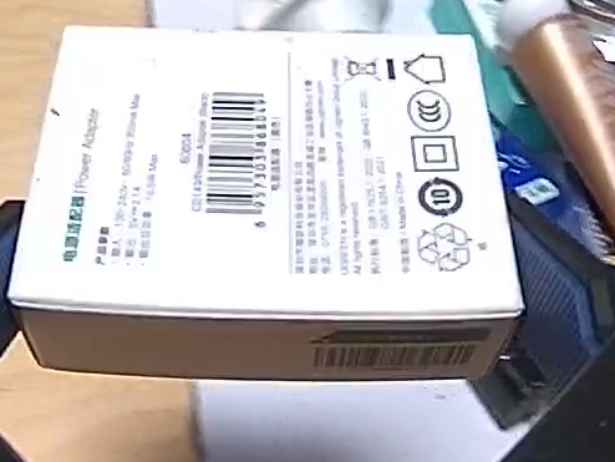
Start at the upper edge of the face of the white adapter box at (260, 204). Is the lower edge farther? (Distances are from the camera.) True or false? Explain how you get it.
Normal (right, down, forward): x=0.01, y=-0.53, z=-0.85
Result: false
